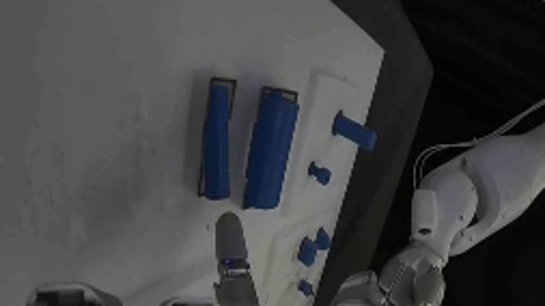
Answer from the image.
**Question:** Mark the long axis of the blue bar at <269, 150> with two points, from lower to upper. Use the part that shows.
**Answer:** <258, 211> and <281, 89>

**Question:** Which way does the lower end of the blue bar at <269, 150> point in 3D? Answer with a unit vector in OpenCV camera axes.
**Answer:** (-0.22, 0.95, 0.21)

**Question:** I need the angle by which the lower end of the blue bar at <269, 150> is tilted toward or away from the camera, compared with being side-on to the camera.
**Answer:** 13° away.

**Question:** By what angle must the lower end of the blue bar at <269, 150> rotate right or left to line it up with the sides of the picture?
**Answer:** Turn it 11° right.

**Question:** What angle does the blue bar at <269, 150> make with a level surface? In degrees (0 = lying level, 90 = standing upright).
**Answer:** 1°.

